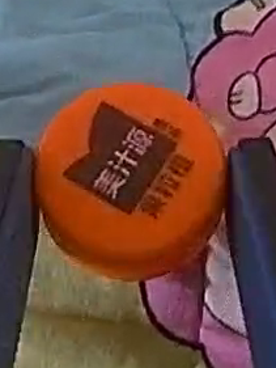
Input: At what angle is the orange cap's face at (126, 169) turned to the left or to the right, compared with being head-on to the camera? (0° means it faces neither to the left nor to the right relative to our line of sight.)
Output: To the left by 2°
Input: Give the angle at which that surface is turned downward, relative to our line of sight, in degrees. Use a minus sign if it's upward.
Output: -21
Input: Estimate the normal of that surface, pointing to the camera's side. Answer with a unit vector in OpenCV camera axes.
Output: (-0.01, -0.34, -0.94)
